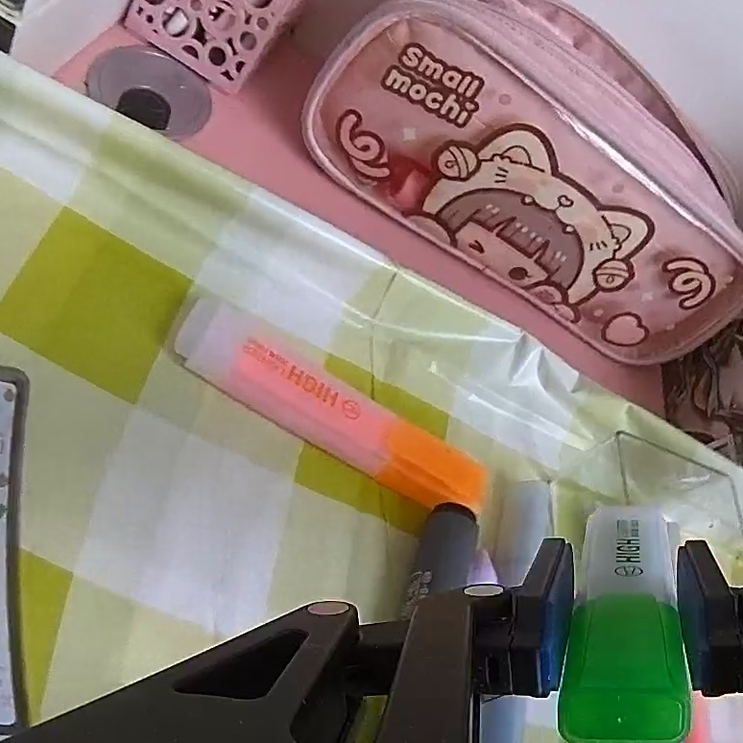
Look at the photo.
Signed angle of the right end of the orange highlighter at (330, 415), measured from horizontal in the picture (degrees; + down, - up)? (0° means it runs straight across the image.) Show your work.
Ends: right (480, 508); left (185, 316)
Result: 33
